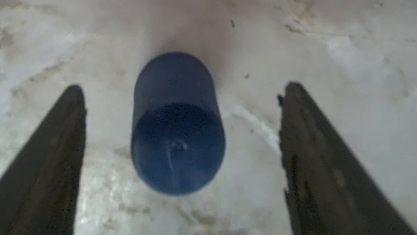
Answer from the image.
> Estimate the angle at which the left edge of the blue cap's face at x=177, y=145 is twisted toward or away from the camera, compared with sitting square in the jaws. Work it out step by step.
Normal (right, down, forward): [0.12, 0.47, -0.87]
Line between the fingertips: [1.00, -0.02, 0.06]
Result: toward by 3 deg
